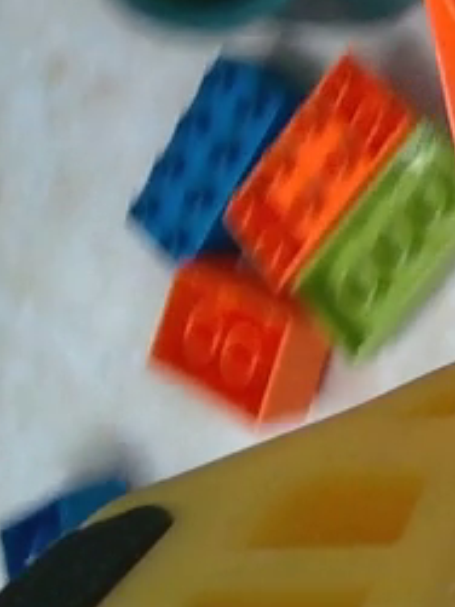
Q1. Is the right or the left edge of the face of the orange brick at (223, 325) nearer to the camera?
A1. Right

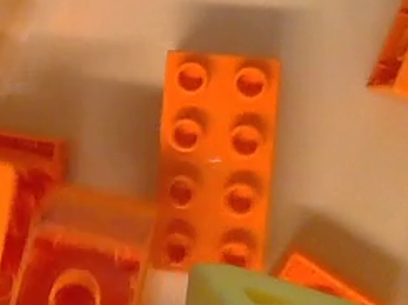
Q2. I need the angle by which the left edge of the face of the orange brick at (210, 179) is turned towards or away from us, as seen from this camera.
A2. 0 degrees

